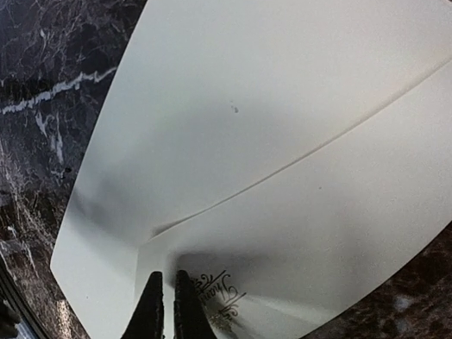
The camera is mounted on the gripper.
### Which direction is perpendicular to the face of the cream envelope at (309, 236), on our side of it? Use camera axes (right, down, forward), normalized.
(-0.51, 0.16, -0.85)

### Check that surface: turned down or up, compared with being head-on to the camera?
down

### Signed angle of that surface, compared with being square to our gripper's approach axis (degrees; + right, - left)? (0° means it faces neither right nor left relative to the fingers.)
-43

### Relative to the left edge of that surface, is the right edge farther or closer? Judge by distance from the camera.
closer

